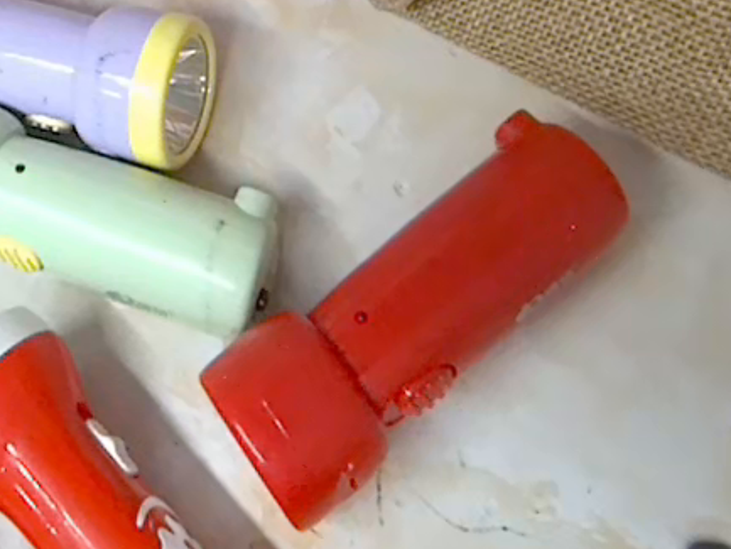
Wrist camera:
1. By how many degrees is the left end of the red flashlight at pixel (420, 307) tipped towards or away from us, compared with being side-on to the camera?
towards us by 14°
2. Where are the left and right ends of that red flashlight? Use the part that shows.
(250, 463) and (591, 148)
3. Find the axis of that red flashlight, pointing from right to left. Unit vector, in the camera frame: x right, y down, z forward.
[-0.74, 0.63, -0.22]
